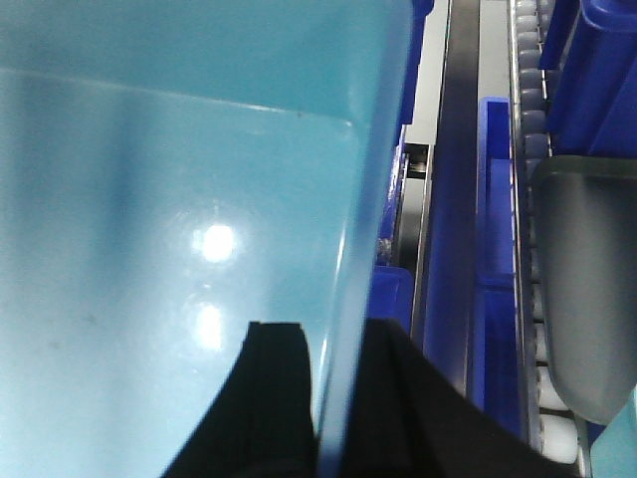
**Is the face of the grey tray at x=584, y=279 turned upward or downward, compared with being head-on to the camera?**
Upward

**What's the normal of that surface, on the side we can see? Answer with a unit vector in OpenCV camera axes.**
(-0.14, -0.57, -0.81)

